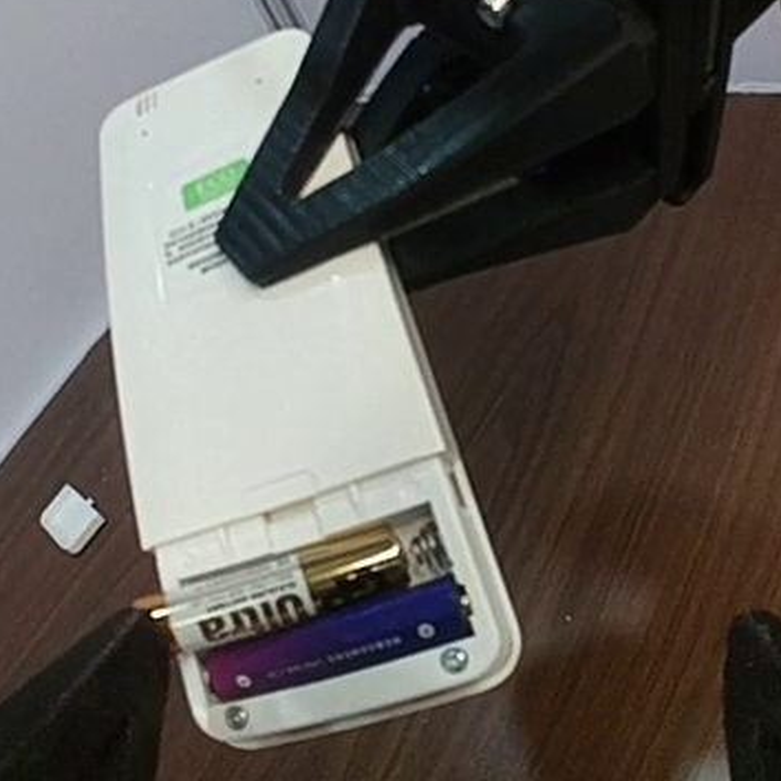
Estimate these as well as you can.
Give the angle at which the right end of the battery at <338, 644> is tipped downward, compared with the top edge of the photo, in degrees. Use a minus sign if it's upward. -17
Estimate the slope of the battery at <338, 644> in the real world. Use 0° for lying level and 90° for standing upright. 3 degrees
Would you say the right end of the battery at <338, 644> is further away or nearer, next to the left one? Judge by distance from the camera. nearer
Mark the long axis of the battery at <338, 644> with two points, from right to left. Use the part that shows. <468, 601> and <207, 680>
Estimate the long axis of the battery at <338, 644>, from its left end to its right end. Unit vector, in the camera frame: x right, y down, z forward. (0.92, -0.37, -0.15)
